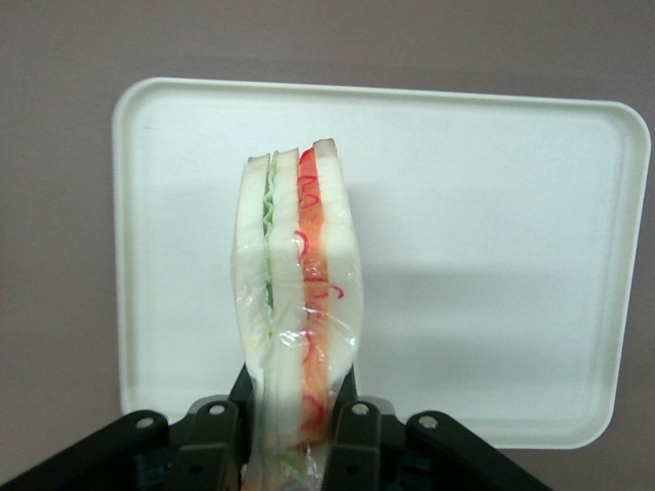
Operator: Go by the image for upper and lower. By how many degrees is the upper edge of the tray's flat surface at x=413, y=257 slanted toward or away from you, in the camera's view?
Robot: toward by 8°
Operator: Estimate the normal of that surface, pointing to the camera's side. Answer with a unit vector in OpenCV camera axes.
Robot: [0.02, 0.11, -0.99]
